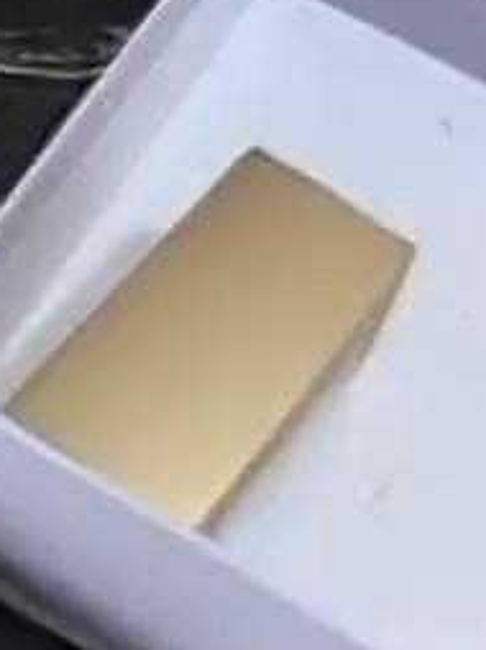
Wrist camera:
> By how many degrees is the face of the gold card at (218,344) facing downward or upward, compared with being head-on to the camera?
up by 37 deg
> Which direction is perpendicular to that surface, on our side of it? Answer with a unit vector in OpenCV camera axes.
[0.25, -0.59, -0.77]
